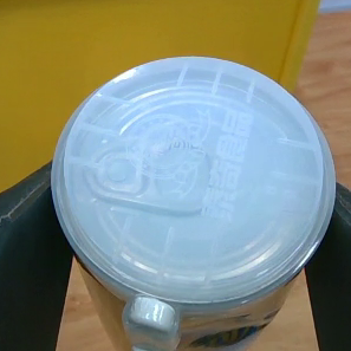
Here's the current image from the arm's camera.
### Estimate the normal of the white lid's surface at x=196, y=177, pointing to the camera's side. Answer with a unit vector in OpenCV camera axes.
(0.01, -0.47, -0.88)

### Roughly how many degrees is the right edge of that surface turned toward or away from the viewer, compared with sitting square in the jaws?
2 deg away from the viewer

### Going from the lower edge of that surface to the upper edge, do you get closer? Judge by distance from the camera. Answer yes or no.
No

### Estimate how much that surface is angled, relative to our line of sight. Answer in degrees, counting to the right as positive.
3

